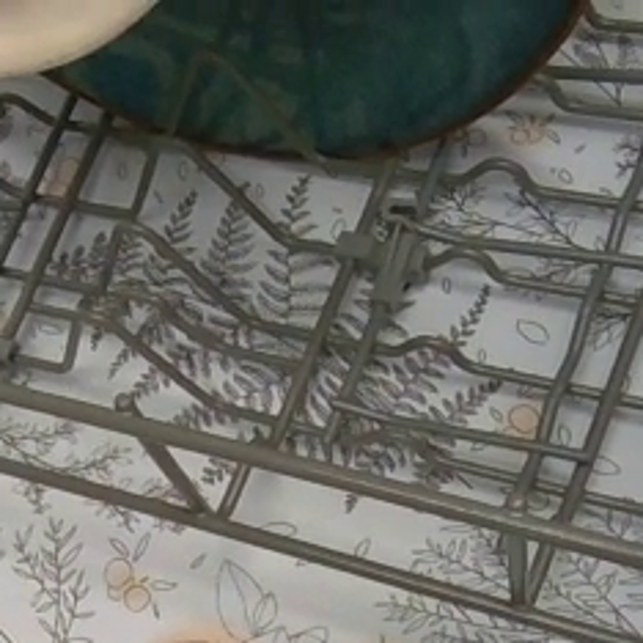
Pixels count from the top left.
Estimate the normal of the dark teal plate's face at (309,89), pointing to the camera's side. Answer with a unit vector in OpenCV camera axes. [-0.32, 0.82, -0.47]
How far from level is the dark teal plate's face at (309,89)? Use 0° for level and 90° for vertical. 87 degrees
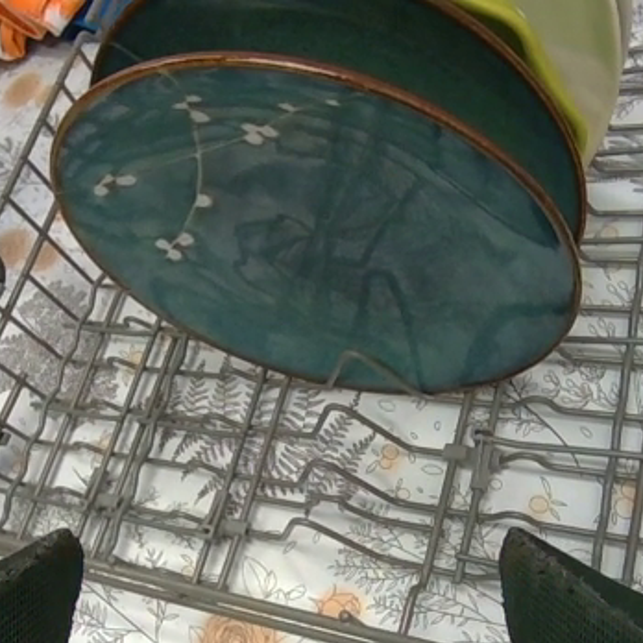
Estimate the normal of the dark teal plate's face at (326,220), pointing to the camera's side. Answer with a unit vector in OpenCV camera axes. [-0.23, 0.84, -0.49]
